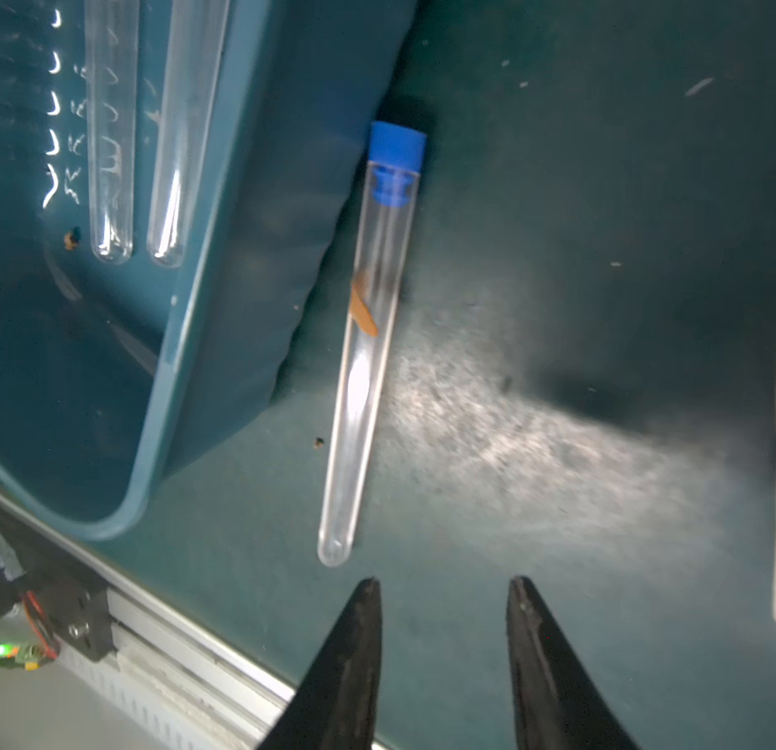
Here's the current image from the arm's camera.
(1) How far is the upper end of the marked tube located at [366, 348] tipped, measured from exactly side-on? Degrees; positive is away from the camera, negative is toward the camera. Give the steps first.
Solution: Ends: upper [401, 126]; lower [332, 567]
Axis, lower to upper (right, down, forward): [0.17, -0.87, -0.47]
Result: -32
